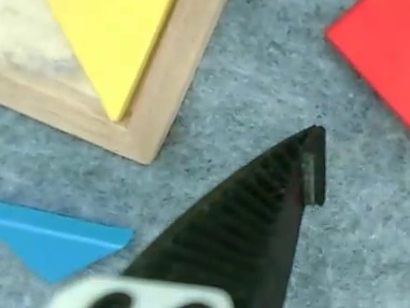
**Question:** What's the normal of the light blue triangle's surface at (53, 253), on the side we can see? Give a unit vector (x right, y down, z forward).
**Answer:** [-0.24, 0.53, -0.81]

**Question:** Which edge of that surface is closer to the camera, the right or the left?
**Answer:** the right edge

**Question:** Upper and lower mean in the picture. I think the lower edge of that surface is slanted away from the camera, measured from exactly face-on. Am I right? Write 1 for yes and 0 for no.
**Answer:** 1

